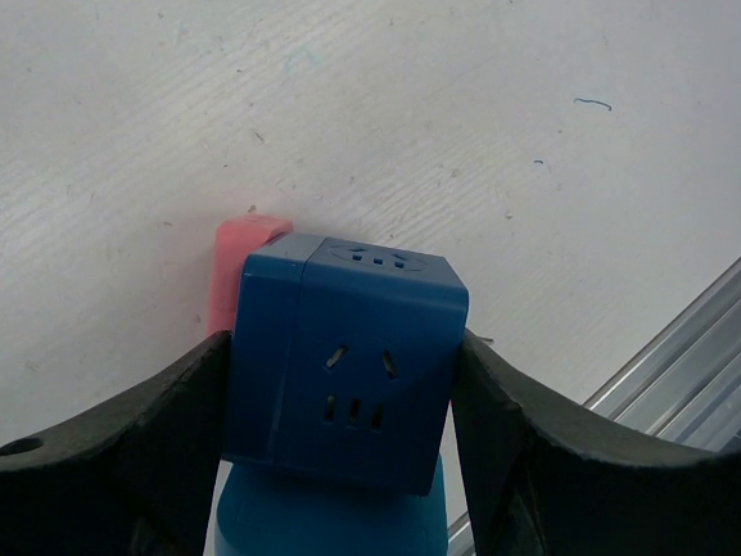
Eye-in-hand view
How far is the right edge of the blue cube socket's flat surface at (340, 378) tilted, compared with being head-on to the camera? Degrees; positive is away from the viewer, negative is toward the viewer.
-5

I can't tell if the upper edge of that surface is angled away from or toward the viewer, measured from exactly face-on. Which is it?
Toward

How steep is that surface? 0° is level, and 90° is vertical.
20°

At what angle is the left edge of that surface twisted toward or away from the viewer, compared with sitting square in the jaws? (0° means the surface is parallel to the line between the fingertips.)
2° away

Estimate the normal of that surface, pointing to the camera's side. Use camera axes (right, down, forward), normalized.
[-0.03, 0.18, -0.98]

